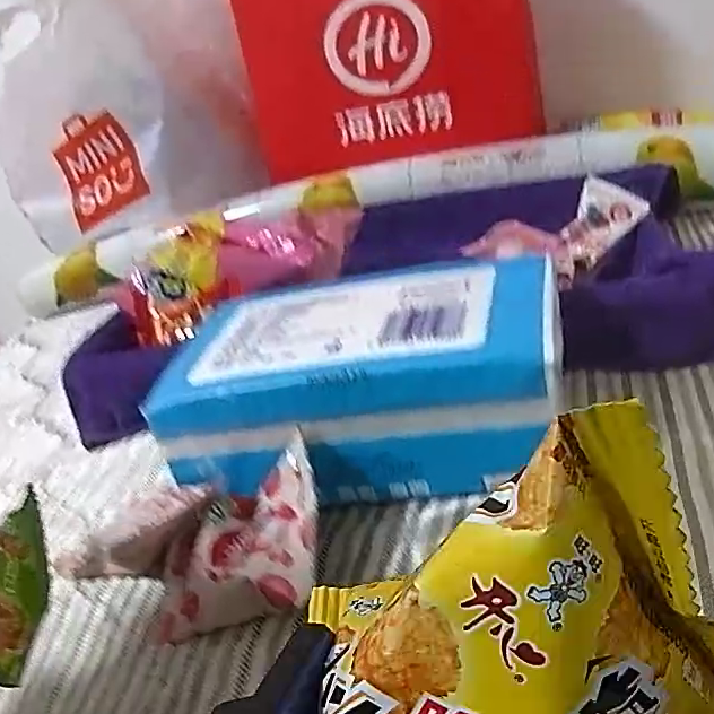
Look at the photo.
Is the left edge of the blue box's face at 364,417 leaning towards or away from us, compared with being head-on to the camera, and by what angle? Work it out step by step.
Normal (right, down, forward): [-0.24, 0.44, -0.86]
Result: 16 deg away from us

